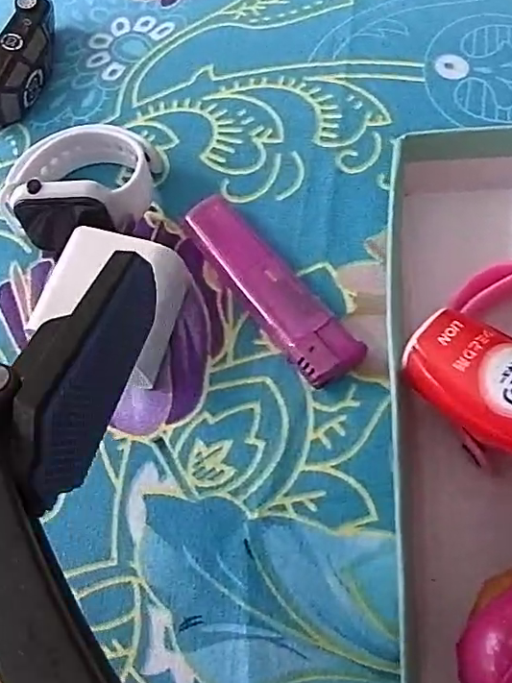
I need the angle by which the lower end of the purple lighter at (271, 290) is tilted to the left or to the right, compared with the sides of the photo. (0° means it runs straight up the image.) Right by 40°
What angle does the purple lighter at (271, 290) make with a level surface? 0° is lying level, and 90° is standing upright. 4°
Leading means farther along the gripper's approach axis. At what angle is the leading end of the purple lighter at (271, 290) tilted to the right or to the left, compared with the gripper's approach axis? Left by 41°
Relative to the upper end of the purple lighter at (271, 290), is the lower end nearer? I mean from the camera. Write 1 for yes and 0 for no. 1
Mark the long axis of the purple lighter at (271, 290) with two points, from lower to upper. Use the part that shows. (346, 376) and (200, 201)
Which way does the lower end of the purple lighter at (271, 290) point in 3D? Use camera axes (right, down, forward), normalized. x=0.54, y=0.72, z=-0.44
